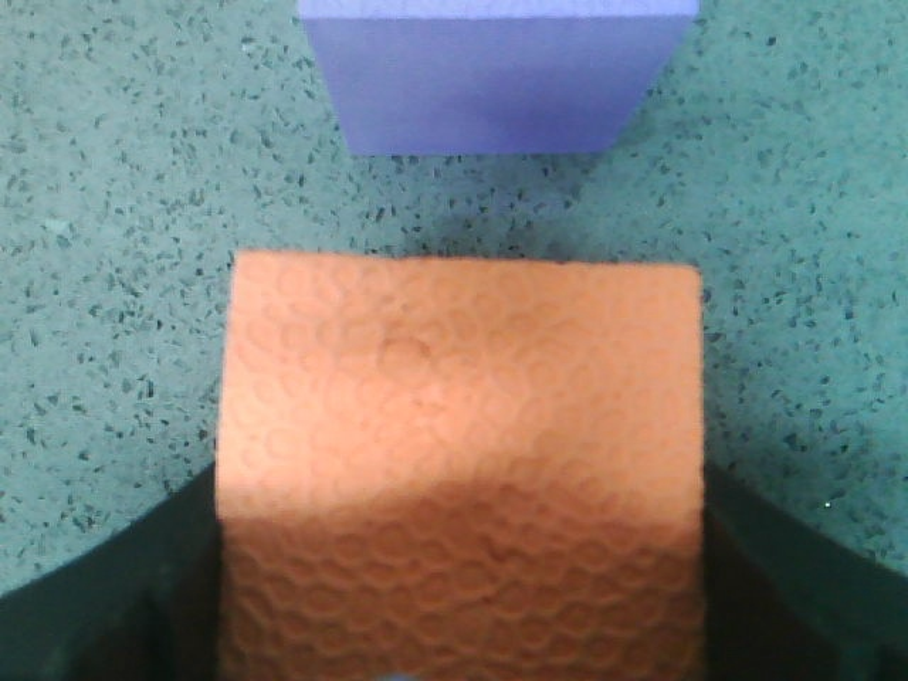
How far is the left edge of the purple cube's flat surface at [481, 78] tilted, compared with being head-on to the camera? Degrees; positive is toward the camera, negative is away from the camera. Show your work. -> Normal (right, down, forward): x=0.01, y=1.00, z=-0.07
Result: 3
